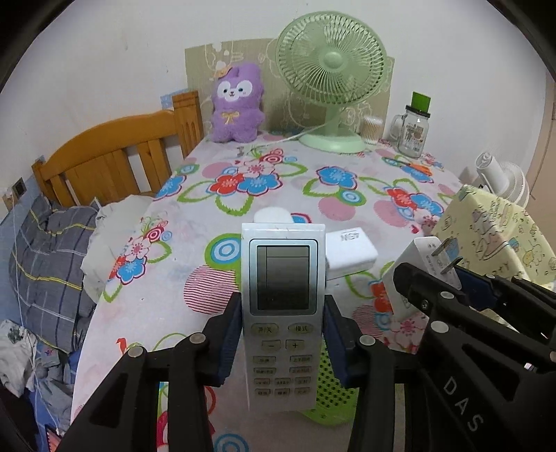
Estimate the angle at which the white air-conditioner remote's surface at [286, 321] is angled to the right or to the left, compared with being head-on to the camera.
5 deg right
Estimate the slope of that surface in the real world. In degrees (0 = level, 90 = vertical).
44 deg
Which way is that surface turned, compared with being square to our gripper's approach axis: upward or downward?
Up
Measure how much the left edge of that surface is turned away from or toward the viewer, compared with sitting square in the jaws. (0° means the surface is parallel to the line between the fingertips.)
2 deg toward
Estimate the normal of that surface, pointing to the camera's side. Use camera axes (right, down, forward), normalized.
[0.04, -0.08, -1.00]
